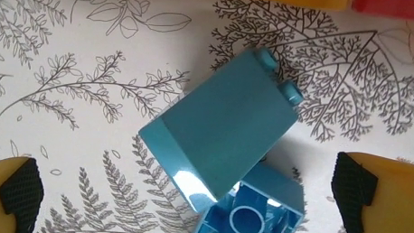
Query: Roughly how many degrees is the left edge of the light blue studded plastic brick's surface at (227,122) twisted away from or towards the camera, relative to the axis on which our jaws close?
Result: towards by 23 degrees
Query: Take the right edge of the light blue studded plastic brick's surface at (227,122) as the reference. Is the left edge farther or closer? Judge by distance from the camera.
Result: closer
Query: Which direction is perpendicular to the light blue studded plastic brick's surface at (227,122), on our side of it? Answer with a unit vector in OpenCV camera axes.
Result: (0.44, -0.16, -0.88)
